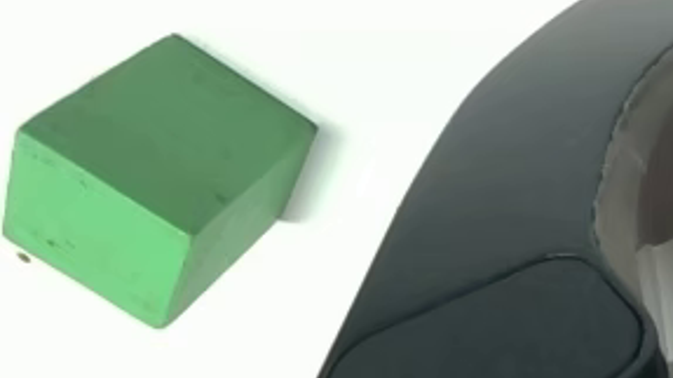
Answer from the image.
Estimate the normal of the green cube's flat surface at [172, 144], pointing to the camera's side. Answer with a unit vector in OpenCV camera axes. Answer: (0.21, -0.50, -0.84)
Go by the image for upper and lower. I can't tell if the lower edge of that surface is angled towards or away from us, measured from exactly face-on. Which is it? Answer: Towards
